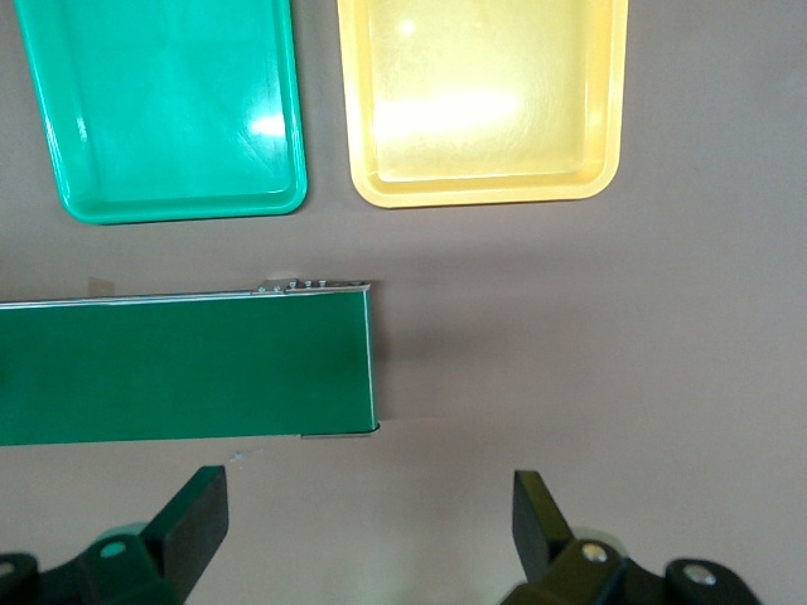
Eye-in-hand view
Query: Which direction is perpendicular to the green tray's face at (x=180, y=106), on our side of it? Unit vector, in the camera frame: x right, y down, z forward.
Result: [-0.01, 0.25, -0.97]
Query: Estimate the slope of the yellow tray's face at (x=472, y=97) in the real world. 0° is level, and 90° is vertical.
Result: 0°
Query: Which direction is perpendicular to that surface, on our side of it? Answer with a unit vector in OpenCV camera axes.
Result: [-0.01, 0.26, -0.97]
